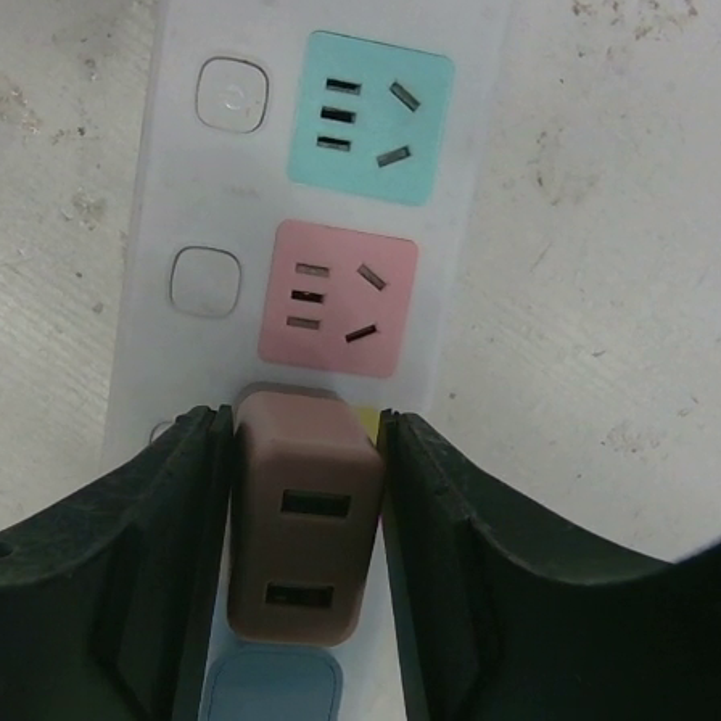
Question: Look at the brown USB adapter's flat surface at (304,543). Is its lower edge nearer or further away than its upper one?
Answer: further away

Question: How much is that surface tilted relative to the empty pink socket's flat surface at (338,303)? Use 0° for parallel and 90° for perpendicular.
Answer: 4°

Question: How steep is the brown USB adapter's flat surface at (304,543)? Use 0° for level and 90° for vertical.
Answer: 4°

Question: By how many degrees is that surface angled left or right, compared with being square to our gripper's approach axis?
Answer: right by 5°

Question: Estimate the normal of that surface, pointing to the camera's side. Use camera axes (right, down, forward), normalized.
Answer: x=0.14, y=0.21, z=-0.97

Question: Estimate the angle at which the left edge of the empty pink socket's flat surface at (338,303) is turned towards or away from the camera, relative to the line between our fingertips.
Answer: towards by 8°

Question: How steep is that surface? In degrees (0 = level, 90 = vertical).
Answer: 0°

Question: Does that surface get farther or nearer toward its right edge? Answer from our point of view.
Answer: farther

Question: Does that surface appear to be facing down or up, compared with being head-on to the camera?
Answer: down

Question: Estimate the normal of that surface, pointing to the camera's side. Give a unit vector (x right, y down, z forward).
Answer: x=0.20, y=0.23, z=-0.95

